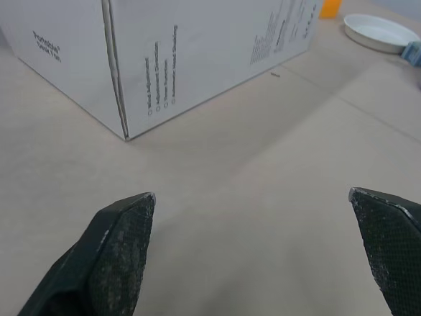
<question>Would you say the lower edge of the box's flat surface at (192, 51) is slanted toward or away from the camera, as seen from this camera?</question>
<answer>away</answer>
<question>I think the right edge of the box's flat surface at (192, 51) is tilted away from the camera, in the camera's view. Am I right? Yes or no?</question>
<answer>yes</answer>
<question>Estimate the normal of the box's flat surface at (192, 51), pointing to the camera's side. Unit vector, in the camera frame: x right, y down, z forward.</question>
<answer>(0.74, 0.54, -0.41)</answer>
